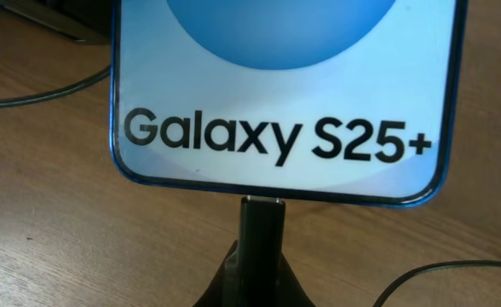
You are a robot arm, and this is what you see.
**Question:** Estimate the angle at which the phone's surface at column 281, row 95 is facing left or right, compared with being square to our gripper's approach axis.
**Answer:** 6 deg left

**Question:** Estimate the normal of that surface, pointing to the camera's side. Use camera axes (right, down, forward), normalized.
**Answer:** x=-0.14, y=0.10, z=-0.98

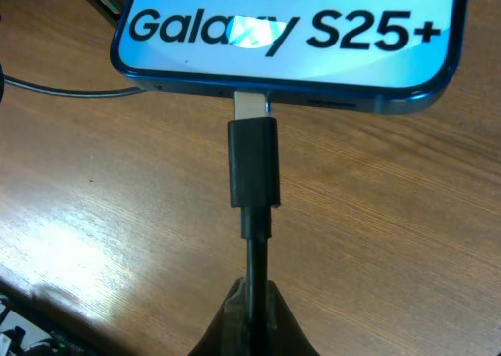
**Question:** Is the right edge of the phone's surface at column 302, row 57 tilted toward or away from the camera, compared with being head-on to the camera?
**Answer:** toward

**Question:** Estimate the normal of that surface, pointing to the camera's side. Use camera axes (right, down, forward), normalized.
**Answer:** x=-0.27, y=-0.20, z=-0.94

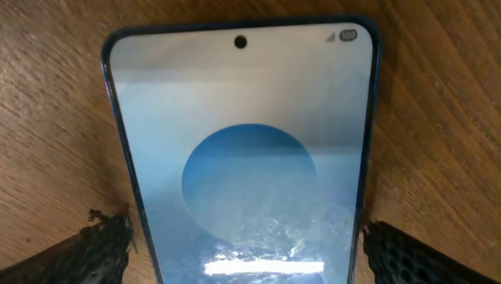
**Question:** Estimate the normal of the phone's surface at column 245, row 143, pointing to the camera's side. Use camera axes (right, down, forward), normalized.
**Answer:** x=0.02, y=0.34, z=-0.94

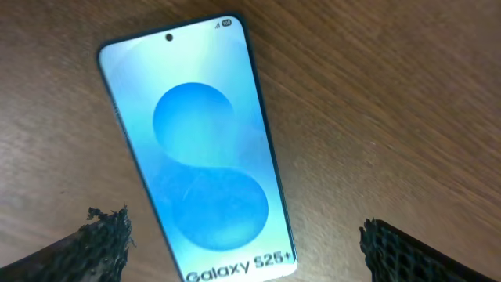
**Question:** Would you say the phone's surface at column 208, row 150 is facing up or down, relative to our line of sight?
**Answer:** down

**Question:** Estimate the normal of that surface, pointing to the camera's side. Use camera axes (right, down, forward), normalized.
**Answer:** x=0.08, y=0.24, z=-0.97

